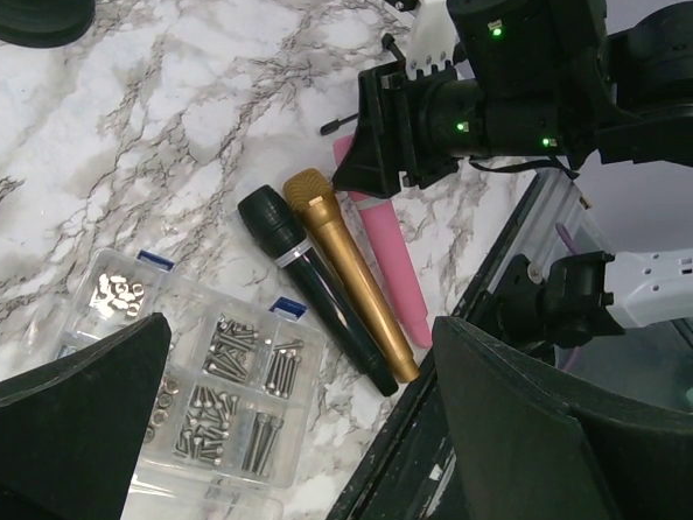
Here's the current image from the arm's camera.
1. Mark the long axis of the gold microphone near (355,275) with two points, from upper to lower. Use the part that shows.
(299,173) and (412,380)
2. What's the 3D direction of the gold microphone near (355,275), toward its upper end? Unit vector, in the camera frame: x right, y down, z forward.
(-0.47, -0.87, -0.14)
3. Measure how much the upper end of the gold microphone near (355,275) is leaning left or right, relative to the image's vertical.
Left by 29°
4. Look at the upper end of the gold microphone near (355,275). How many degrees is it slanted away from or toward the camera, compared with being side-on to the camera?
Toward by 11°
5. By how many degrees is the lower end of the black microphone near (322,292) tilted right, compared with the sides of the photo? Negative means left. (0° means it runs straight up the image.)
35
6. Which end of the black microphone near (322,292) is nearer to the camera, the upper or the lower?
Upper
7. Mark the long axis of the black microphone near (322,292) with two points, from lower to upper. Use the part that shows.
(393,393) and (251,193)
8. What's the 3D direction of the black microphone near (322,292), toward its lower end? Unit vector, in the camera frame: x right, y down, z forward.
(0.55, 0.81, 0.21)
